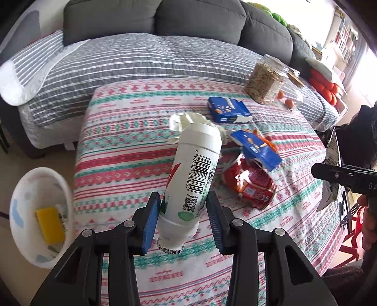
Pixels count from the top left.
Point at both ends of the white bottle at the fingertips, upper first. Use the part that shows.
(206, 124) and (166, 252)

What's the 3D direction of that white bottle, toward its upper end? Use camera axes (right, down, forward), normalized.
(0.28, -0.96, 0.06)

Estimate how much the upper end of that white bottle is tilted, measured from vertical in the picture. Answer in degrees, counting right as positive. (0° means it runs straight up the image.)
17

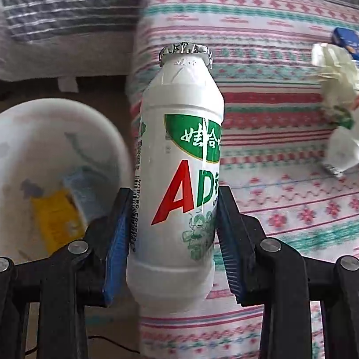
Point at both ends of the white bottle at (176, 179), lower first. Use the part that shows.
(163, 314) and (189, 43)

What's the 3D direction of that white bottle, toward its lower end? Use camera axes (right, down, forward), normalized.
(-0.09, 0.99, 0.06)

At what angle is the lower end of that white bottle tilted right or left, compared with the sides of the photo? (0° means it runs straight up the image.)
Left by 5 degrees.

